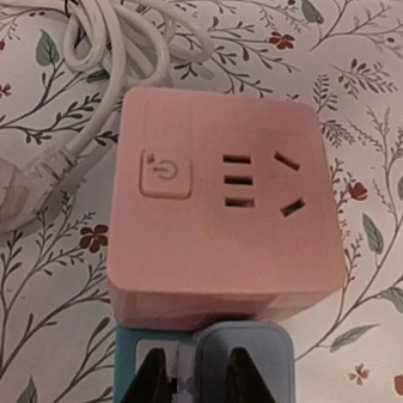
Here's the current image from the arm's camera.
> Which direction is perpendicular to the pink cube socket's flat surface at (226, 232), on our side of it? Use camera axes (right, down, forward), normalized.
[0.16, -0.40, -0.90]
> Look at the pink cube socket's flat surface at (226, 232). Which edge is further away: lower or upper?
The upper edge.
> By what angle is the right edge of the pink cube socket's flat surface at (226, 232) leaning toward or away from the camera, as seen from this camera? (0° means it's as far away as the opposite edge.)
13° away from the camera.
